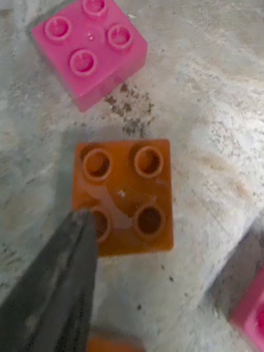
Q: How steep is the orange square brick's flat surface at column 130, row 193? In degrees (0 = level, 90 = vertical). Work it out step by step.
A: Normal (right, down, forward): [0.05, -0.13, -0.99]
Up: [0.02, -0.14, -0.99]
Result: 1 deg.
